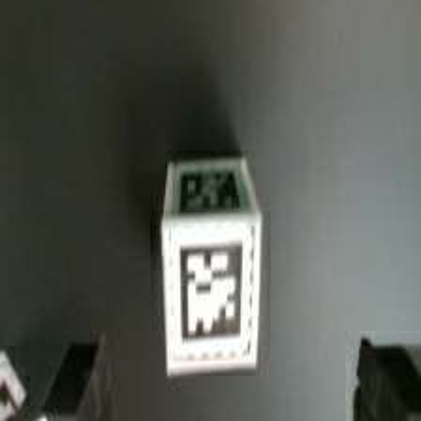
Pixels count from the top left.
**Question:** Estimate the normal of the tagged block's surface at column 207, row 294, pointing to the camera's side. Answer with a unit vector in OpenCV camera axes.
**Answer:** (0.06, 0.34, -0.94)

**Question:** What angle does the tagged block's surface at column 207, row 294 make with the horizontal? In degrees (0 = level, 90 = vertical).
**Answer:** 3°

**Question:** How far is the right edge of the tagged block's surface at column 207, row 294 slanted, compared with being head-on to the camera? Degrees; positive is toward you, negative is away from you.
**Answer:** -4

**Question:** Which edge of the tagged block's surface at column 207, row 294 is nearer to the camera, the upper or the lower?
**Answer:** the upper edge

